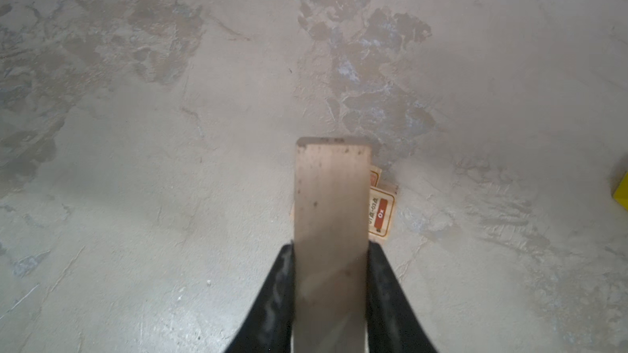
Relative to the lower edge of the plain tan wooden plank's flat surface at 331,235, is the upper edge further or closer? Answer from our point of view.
closer
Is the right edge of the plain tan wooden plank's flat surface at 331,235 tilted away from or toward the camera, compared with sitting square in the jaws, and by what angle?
0 degrees
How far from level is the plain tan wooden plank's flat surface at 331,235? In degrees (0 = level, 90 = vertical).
11 degrees
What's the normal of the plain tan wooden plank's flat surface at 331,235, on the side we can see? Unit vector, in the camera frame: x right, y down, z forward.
(-0.05, 0.21, -0.98)
